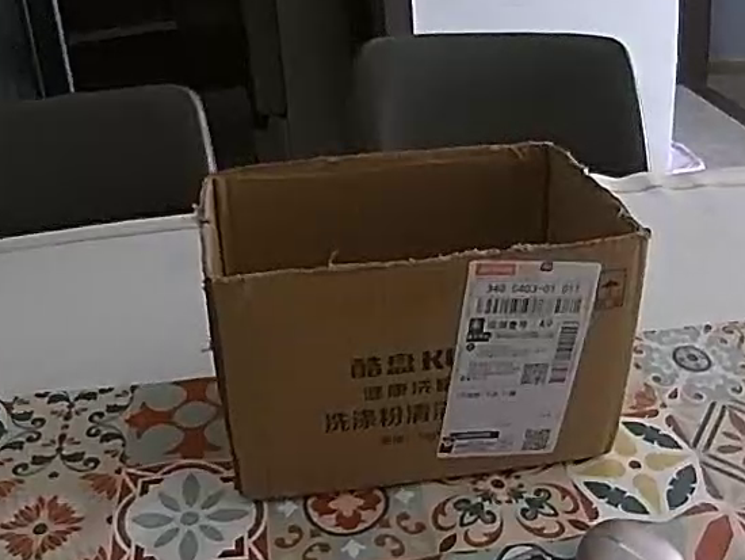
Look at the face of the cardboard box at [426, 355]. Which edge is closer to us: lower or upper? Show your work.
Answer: Normal (right, down, forward): [0.15, 0.47, -0.87]
Result: upper
